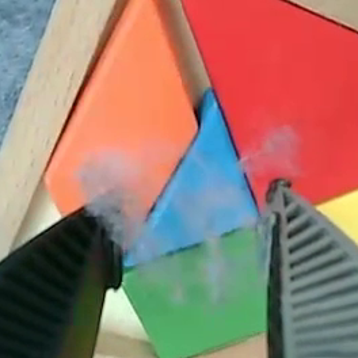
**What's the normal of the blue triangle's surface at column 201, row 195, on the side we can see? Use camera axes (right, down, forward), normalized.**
x=0.14, y=0.53, z=-0.84

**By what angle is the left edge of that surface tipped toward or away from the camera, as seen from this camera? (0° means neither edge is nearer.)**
12 deg toward the camera.

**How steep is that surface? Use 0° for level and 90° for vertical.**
2 deg.

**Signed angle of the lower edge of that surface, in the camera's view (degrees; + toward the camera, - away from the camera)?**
-34

